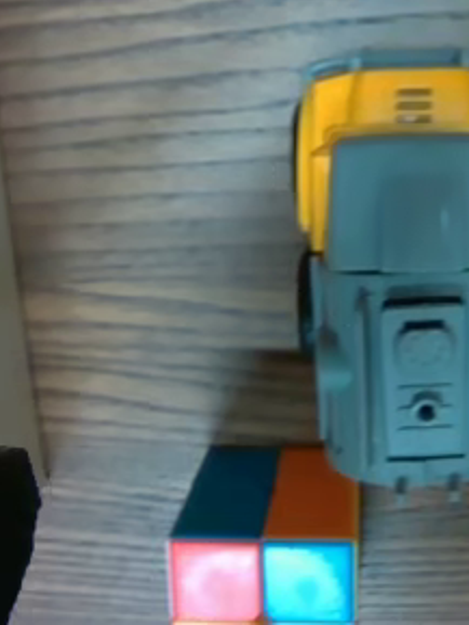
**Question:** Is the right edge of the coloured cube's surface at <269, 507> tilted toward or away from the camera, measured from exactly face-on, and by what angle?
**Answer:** 5 deg toward the camera.

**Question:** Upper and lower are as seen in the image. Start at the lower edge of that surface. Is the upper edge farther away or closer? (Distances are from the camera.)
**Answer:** Farther away.

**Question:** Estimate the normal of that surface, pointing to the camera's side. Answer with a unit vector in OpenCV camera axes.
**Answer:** x=-0.05, y=-0.95, z=-0.30

